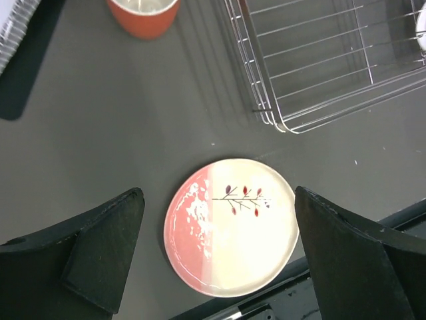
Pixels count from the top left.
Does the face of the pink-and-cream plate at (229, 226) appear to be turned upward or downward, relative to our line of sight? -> Downward
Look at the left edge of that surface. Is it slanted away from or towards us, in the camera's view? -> Towards us
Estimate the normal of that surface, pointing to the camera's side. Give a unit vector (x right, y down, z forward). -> (0.22, 0.08, -0.97)
